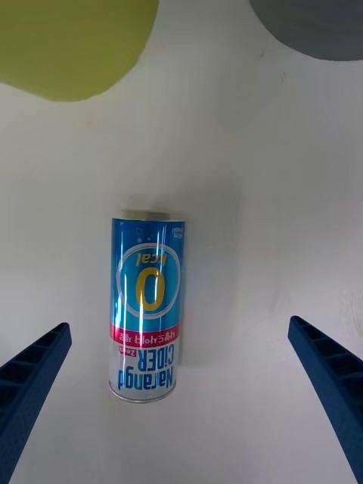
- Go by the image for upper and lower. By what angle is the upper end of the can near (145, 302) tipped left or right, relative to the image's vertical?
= right by 3°
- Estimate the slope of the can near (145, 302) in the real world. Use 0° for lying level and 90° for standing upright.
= 0°
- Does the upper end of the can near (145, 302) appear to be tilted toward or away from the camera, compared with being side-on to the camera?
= toward the camera
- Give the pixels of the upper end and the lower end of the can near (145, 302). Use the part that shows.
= (150, 212) and (139, 402)
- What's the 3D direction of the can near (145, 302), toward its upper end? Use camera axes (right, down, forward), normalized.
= [0.07, -0.99, -0.12]
